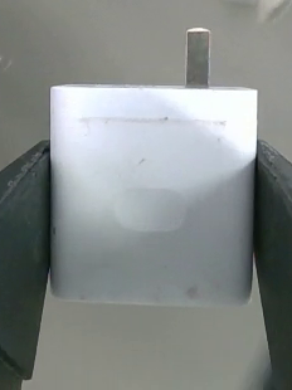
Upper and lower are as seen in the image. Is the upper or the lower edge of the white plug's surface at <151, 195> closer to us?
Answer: upper
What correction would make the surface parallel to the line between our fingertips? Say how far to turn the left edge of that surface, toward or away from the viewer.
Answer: 0 degrees
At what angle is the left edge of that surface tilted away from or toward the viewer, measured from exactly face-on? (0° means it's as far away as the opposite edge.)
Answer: 1 degree away
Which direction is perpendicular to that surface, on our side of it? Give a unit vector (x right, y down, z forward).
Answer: (-0.02, 0.23, -0.97)
